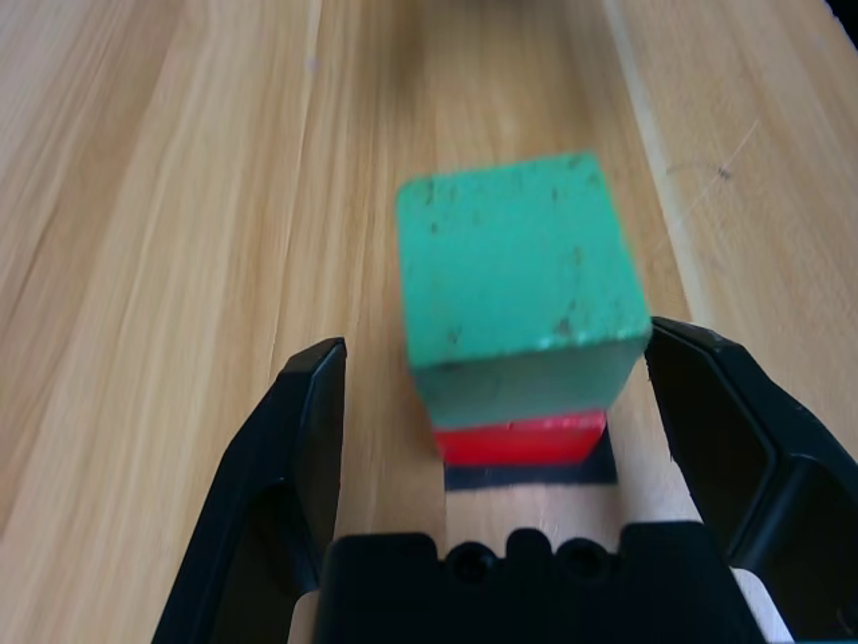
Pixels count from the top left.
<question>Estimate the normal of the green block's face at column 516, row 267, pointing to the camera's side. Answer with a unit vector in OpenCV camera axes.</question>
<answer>(-0.12, -0.45, -0.88)</answer>
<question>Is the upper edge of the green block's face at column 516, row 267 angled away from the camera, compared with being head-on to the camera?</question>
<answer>Yes.</answer>
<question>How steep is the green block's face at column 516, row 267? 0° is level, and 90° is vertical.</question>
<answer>0 degrees.</answer>
